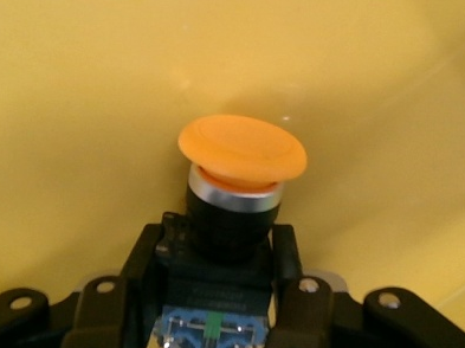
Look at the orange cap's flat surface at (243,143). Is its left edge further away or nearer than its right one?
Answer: nearer
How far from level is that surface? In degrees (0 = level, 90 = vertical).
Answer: 79 degrees
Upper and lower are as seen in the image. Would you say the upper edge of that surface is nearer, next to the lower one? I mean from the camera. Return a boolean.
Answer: false
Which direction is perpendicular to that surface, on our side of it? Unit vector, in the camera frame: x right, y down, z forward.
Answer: x=0.13, y=-0.80, z=-0.59
